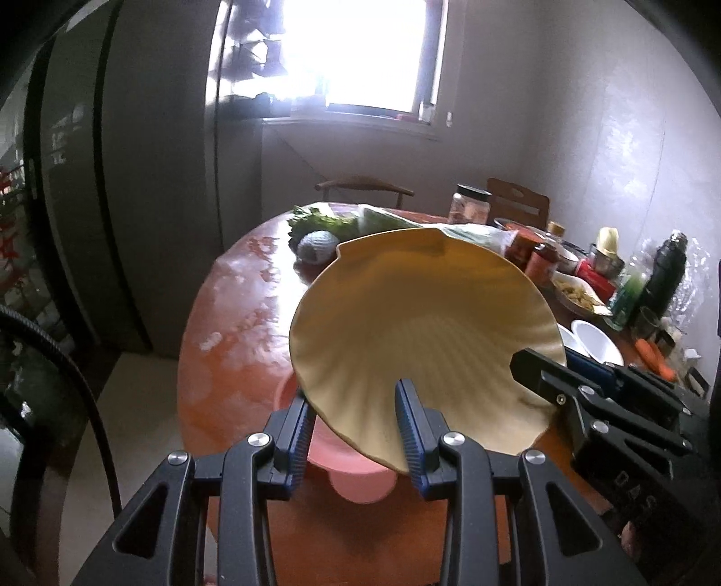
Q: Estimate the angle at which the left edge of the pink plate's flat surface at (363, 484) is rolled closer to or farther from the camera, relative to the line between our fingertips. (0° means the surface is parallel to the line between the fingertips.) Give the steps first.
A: Normal (right, down, forward): x=0.16, y=-0.80, z=-0.58
Line between the fingertips: x=1.00, y=0.01, z=0.02
Result: 8° closer
